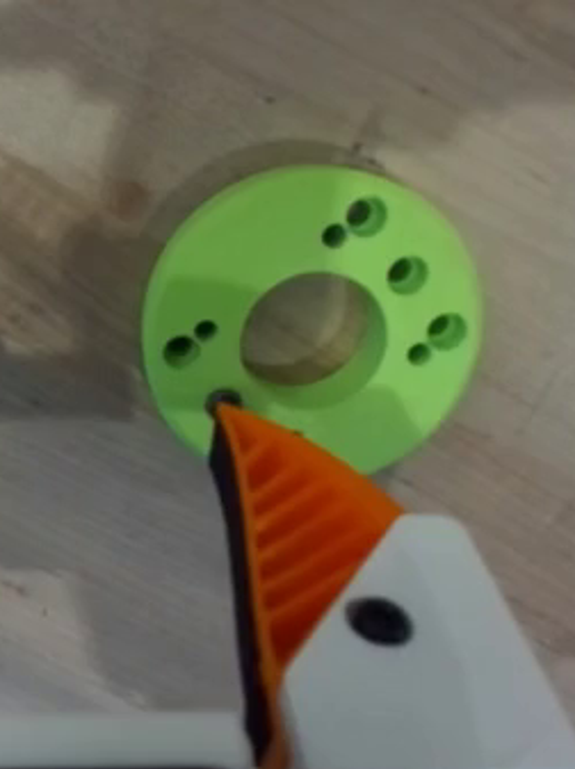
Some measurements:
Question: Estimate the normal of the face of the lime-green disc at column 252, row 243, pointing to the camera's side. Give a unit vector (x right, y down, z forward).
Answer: [0.19, 0.34, -0.92]

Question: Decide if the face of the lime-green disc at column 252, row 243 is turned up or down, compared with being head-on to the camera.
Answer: Down.

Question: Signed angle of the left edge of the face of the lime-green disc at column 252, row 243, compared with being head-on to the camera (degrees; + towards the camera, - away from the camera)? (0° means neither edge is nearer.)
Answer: 9

